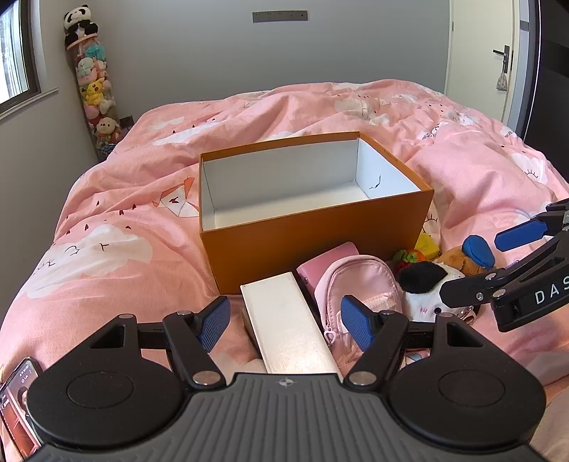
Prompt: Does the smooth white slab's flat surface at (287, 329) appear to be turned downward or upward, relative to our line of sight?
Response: Upward

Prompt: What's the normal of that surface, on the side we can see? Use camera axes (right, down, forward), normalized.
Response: (-0.06, -0.74, -0.67)

